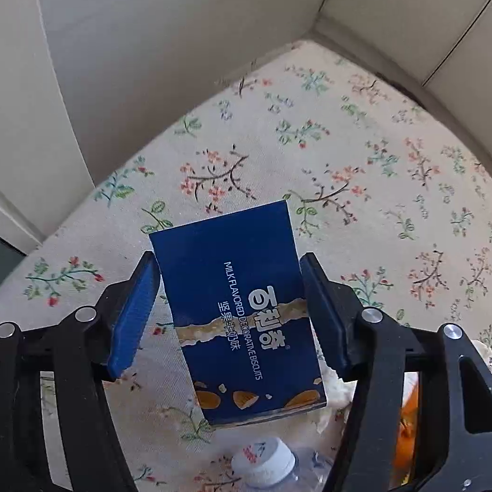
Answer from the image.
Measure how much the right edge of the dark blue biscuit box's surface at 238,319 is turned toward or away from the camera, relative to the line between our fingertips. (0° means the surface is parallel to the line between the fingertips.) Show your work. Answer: Normal (right, down, forward): x=0.01, y=-0.01, z=-1.00
Line between the fingertips: x=1.00, y=0.00, z=0.07
Result: Toward the camera by 3 degrees.
